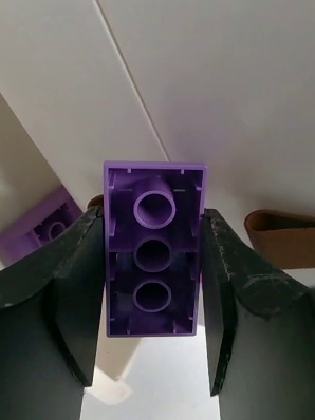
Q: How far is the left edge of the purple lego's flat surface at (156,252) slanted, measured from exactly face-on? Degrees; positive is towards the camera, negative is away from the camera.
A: 0
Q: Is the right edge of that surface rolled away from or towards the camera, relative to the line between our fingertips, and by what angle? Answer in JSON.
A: {"direction": "away", "degrees": 3}
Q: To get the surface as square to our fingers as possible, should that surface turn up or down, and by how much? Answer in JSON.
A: {"turn": "down", "degrees": 40}
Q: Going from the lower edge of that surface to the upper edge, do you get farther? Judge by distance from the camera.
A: Nope
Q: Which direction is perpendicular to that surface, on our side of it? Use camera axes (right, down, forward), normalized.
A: x=0.01, y=0.28, z=-0.96
